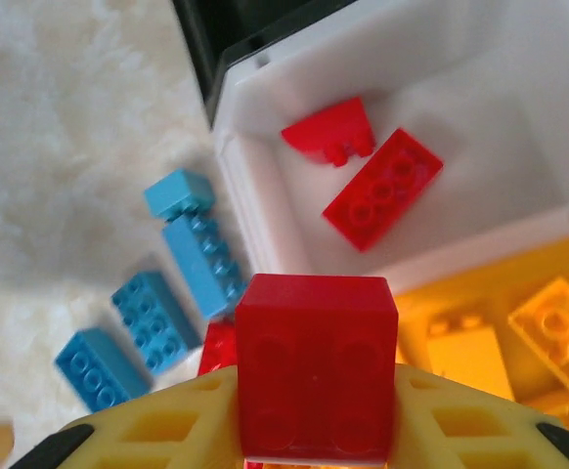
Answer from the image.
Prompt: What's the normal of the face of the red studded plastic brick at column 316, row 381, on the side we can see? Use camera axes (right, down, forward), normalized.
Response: (-0.14, 0.17, -0.98)

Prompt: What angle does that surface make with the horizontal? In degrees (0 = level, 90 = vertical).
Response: 19°.

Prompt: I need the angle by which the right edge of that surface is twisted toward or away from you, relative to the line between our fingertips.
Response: 4° toward.

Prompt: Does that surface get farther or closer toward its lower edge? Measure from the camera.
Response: Farther.

